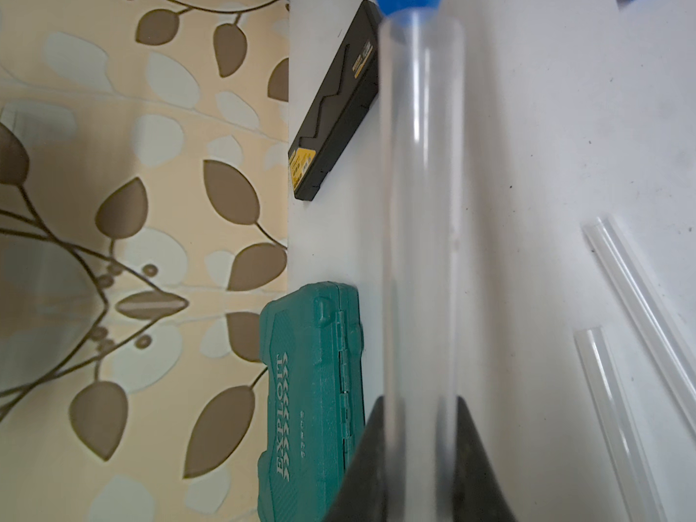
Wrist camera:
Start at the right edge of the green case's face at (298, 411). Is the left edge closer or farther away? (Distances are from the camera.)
Farther away.
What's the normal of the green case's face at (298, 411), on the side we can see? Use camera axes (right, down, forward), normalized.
[-0.87, -0.05, -0.49]
